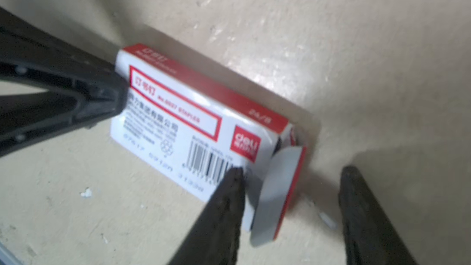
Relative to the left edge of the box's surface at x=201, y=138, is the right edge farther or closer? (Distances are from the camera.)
Closer.
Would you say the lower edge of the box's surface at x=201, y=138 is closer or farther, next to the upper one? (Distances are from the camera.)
Farther.
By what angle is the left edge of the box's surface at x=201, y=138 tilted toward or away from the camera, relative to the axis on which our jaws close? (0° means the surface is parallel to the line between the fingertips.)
22 degrees away.
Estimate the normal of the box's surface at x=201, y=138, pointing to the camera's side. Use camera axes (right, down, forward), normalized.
[-0.53, 0.44, -0.73]
